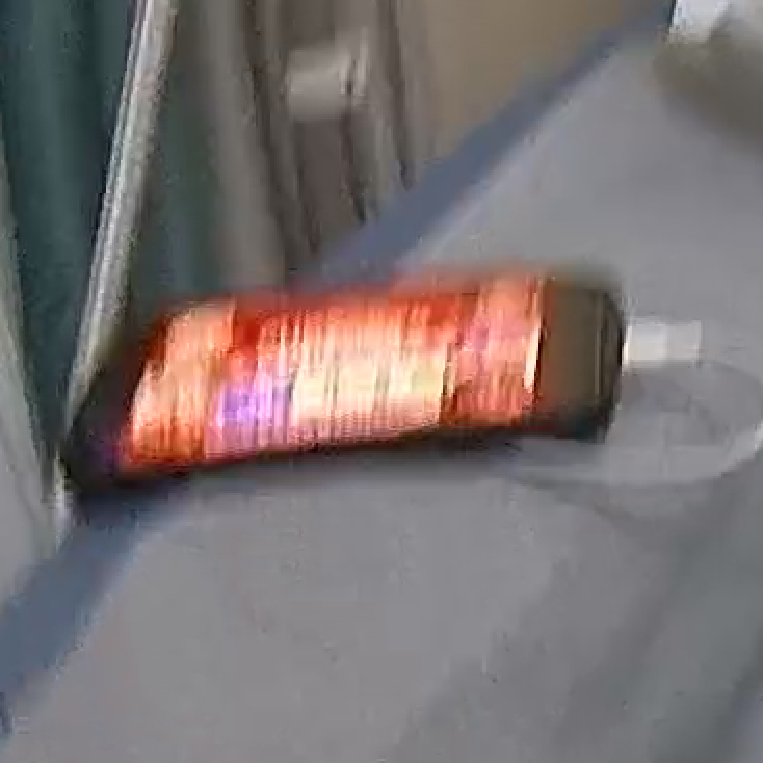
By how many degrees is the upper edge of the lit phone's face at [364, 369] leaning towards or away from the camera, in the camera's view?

59° away

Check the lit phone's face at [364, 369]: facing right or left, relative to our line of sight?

left

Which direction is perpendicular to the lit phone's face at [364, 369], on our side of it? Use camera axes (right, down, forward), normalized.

(-0.13, -0.84, -0.52)

